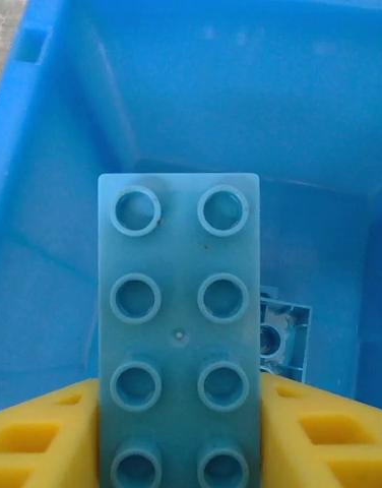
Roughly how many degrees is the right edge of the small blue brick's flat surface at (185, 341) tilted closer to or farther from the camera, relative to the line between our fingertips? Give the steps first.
Normal (right, down, forward): x=0.04, y=-0.03, z=-1.00
Line between the fingertips: x=1.00, y=-0.02, z=0.04
Result: 0 degrees
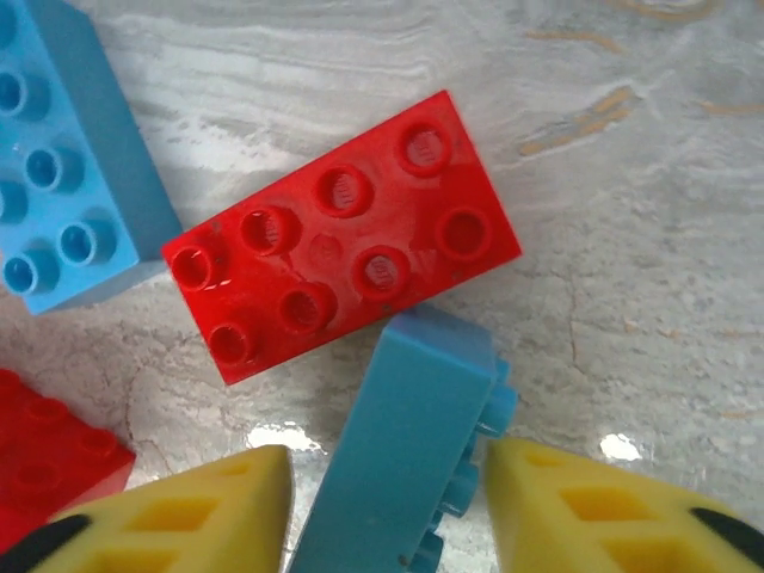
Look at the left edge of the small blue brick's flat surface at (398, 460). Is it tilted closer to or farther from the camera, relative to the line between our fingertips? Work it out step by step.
Normal (right, down, forward): x=-0.19, y=0.13, z=-0.97
Line between the fingertips: x=1.00, y=-0.02, z=-0.01
Result: farther from the camera
